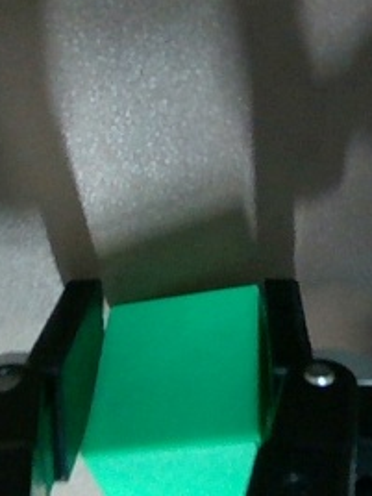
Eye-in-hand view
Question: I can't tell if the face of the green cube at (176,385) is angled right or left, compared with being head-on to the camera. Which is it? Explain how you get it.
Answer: Normal (right, down, forward): x=-0.18, y=-0.81, z=-0.56
Result: Left

